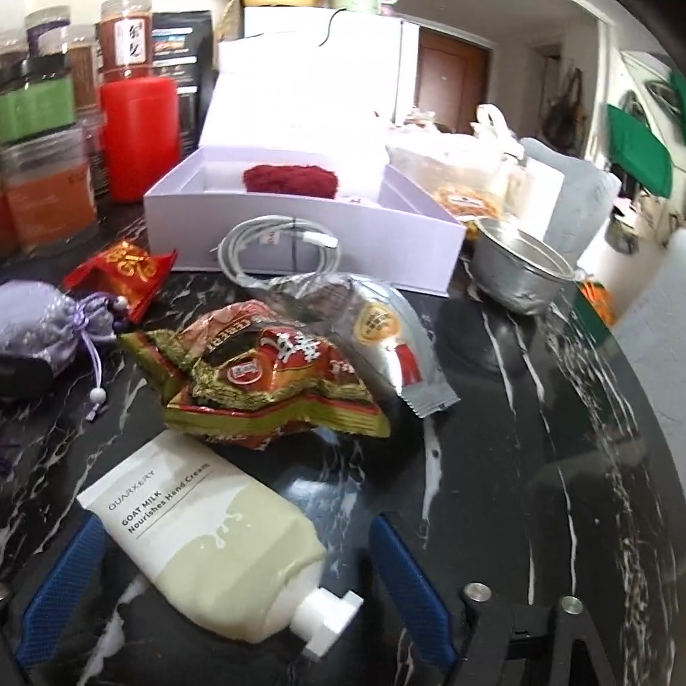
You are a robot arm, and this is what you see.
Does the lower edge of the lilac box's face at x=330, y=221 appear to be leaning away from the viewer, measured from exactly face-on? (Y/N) Y
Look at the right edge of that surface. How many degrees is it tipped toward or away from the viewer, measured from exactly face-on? 7° away
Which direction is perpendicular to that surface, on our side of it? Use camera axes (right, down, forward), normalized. [0.12, 0.60, -0.79]
